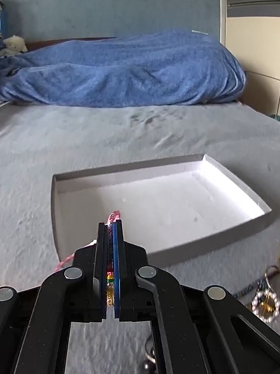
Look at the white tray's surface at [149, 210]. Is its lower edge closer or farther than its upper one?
Closer

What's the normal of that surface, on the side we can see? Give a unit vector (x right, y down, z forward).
[0.05, -0.82, -0.57]

